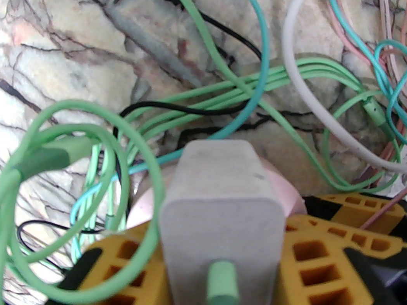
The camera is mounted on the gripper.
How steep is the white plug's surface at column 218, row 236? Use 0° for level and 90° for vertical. 7°
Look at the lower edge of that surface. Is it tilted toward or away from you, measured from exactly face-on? away
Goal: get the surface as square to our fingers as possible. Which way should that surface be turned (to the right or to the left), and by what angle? turn it 1° right
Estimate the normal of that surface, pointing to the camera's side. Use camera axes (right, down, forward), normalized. [-0.04, 0.29, -0.95]
